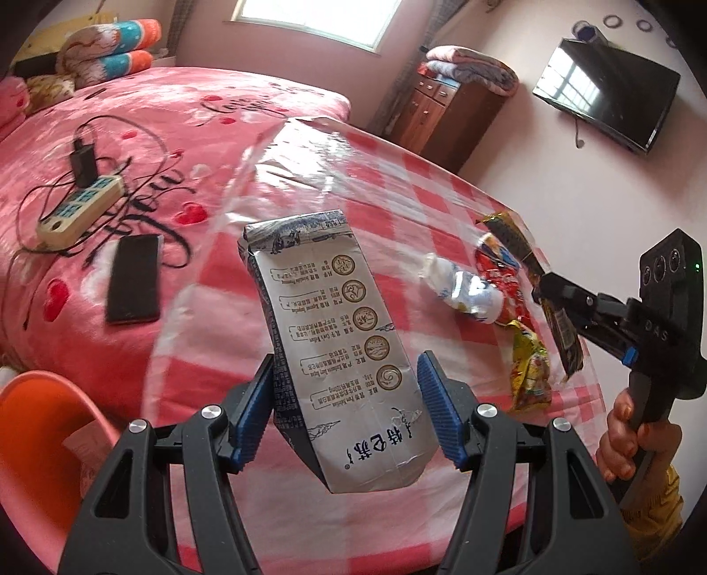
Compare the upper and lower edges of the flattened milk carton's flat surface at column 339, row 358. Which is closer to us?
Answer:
the lower edge
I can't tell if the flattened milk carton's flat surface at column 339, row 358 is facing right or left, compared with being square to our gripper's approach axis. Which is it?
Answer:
right
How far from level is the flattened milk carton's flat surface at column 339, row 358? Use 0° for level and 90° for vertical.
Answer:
12 deg
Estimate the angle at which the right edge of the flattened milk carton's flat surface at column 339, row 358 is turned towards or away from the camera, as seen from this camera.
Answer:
away from the camera by 13 deg
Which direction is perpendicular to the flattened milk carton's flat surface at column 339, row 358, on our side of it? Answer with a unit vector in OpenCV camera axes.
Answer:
x=0.28, y=-0.45, z=-0.85
